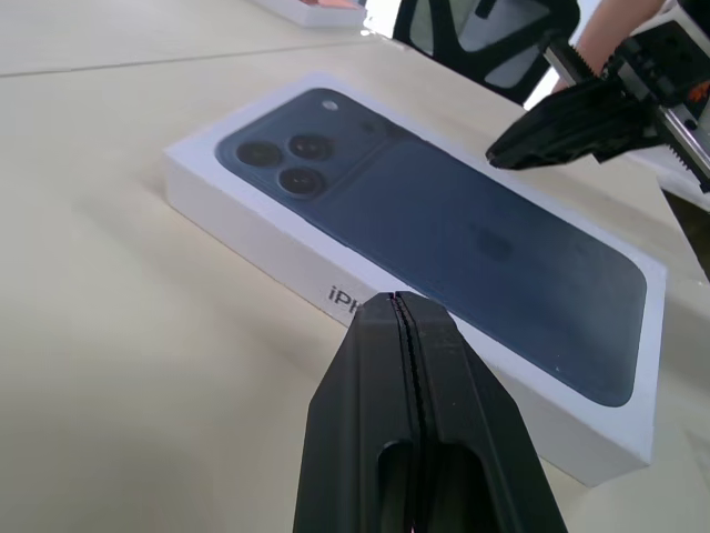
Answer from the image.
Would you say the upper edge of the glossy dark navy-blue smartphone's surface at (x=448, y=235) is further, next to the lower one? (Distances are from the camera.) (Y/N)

Y

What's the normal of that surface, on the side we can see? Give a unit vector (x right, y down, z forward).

x=0.28, y=-0.67, z=-0.69

